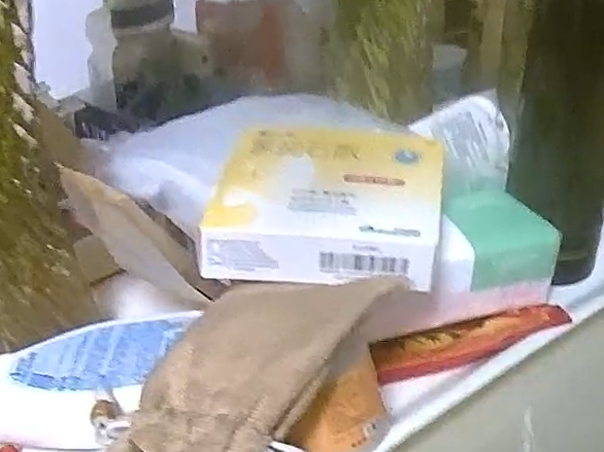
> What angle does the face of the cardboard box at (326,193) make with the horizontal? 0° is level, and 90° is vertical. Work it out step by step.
Normal (right, down, forward): [0.01, -0.82, -0.57]
Up: [-0.09, -0.88, -0.46]
Result: 9 degrees
